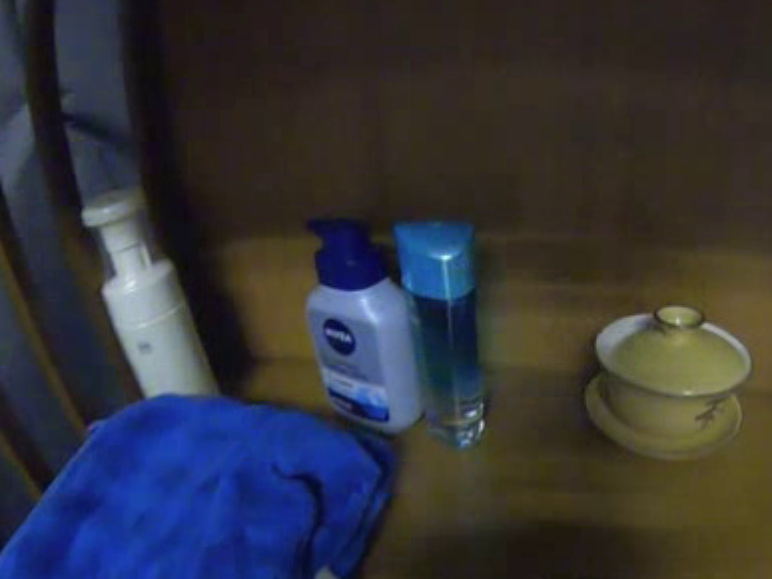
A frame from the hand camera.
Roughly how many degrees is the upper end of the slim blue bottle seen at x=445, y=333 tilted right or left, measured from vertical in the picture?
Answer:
8 degrees left
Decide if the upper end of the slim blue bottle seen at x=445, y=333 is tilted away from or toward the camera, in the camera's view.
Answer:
Toward
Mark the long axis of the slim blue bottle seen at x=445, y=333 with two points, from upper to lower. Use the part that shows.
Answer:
x=431, y=219 and x=461, y=447
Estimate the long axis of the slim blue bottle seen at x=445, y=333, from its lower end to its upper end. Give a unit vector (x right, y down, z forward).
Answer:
[-0.15, -0.87, -0.46]
